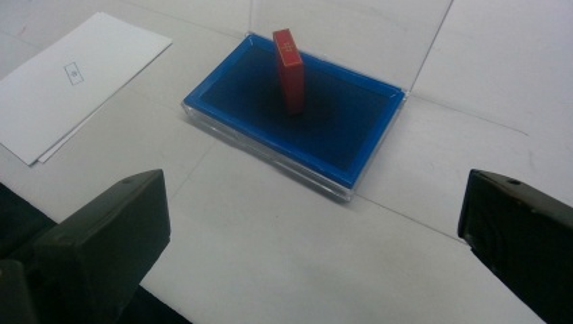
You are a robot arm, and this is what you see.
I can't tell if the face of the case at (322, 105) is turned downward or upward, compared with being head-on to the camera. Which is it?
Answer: up
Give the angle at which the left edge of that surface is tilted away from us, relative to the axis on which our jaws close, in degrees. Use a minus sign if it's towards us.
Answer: 5
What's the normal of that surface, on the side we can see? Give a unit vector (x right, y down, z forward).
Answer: x=-0.07, y=-0.49, z=-0.87
